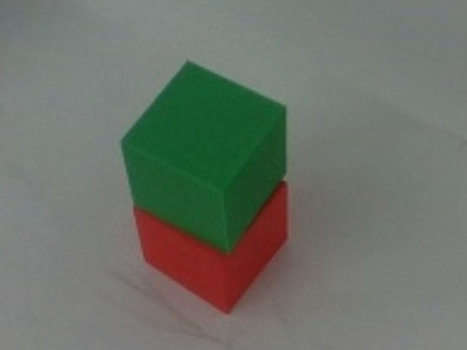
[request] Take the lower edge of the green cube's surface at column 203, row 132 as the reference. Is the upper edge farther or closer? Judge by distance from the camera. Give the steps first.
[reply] Normal (right, down, forward): (-0.04, -0.50, -0.86)
Result: Farther
